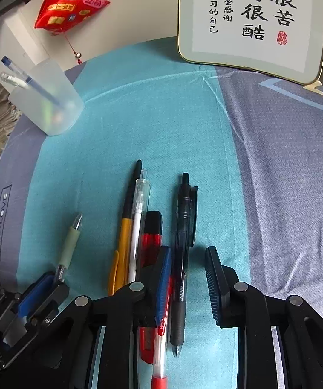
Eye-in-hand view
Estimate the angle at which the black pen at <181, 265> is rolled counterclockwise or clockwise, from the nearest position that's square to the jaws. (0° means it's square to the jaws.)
5 degrees clockwise
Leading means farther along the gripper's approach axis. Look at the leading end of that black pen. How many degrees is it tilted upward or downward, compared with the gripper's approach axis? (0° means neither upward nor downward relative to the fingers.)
57 degrees upward
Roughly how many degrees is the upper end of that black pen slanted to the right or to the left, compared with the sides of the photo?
5 degrees to the right
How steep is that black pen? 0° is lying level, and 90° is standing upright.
2 degrees
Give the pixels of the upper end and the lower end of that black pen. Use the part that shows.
<189, 172> and <174, 356>
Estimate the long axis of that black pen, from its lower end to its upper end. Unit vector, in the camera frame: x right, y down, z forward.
[0.12, -0.93, 0.35]
